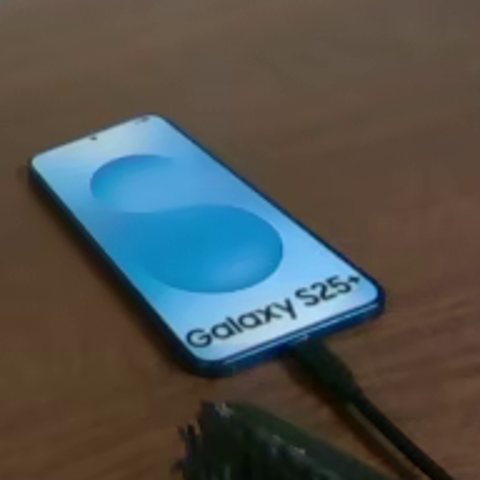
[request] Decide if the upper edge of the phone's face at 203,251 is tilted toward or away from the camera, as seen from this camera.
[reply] Away
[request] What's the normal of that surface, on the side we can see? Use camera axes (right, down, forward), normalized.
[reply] (-0.01, -0.76, -0.65)
